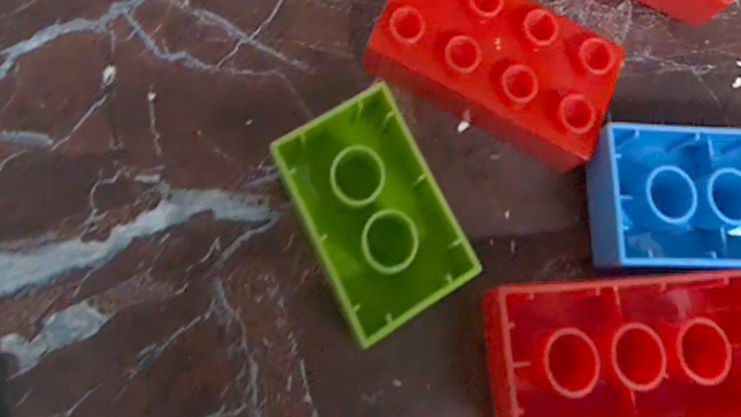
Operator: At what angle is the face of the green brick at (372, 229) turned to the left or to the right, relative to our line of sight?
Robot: 6° right
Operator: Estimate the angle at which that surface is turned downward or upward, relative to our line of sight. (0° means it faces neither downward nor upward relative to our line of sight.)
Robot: 7° up
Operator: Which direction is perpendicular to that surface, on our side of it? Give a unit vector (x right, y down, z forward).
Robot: x=0.11, y=-0.15, z=-0.98
